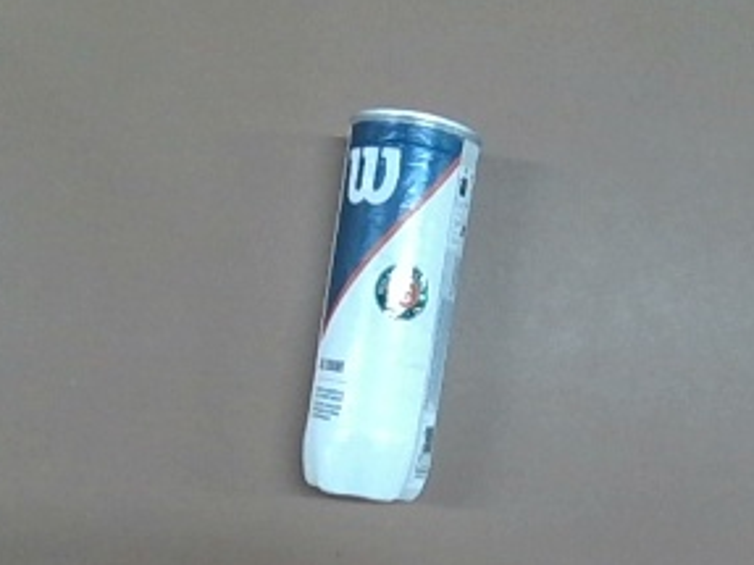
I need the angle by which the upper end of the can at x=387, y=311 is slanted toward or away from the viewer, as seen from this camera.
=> 3° away from the viewer
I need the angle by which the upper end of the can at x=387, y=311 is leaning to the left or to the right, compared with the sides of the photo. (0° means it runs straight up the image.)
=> 9° to the right
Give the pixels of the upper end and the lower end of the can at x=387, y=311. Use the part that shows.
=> x=418, y=112 and x=358, y=498
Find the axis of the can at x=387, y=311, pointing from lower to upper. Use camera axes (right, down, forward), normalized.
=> x=0.16, y=-0.98, z=0.08
